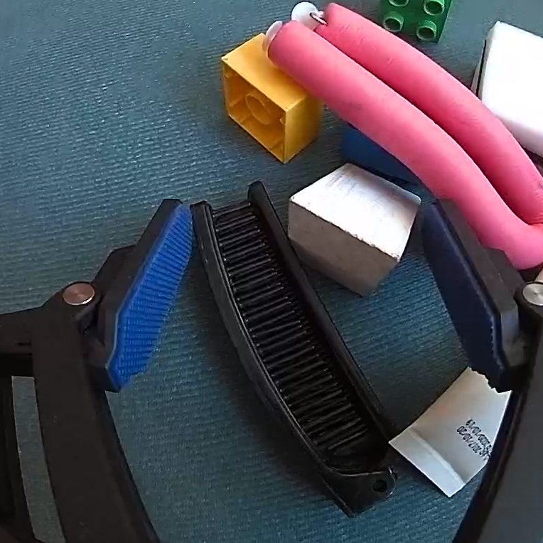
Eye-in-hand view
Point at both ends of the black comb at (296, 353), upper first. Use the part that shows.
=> (220, 194) and (385, 501)
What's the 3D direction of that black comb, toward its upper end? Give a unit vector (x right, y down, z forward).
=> (-0.41, -0.86, 0.30)
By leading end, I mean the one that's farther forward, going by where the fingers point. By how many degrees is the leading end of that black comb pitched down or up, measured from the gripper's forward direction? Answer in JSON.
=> {"direction": "up", "degrees": 34}
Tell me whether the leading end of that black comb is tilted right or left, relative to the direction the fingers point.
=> left
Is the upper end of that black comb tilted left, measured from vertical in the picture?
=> yes
